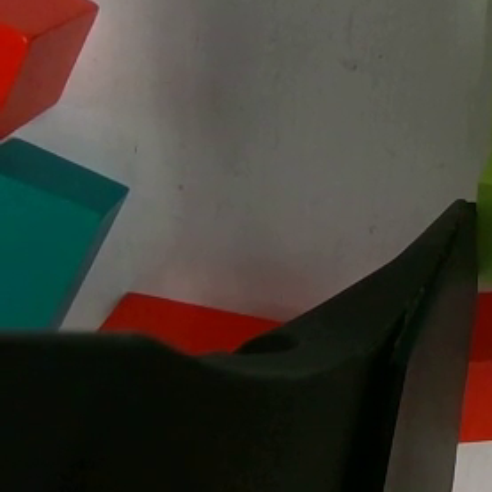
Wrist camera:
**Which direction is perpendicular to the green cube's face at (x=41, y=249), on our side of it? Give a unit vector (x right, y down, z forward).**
(-0.24, 0.52, -0.82)

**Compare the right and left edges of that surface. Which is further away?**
left

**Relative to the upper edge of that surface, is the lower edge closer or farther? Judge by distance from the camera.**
farther

